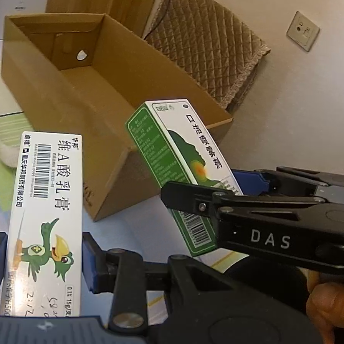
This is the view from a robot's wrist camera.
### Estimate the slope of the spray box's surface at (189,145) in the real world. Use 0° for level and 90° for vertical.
14 degrees.

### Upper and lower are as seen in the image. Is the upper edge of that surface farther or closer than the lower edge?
Farther.

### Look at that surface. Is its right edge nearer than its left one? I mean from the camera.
No.

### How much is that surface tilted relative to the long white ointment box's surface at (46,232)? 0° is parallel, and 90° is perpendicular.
13 degrees.

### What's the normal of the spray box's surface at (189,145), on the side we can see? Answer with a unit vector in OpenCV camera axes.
(0.56, -0.42, -0.71)

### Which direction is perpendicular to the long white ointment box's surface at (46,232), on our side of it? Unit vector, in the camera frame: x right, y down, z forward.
(0.39, -0.54, -0.75)

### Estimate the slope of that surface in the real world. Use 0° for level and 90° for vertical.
10 degrees.

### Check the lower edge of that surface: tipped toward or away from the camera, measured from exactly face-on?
Toward the camera.

